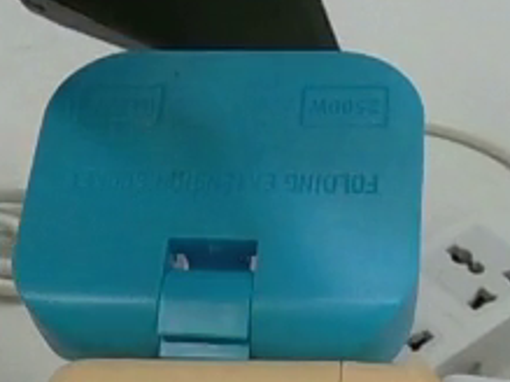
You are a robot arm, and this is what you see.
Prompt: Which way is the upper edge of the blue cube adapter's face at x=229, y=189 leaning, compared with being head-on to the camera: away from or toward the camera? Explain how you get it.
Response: Normal (right, down, forward): (-0.11, -0.59, -0.80)
Result: away

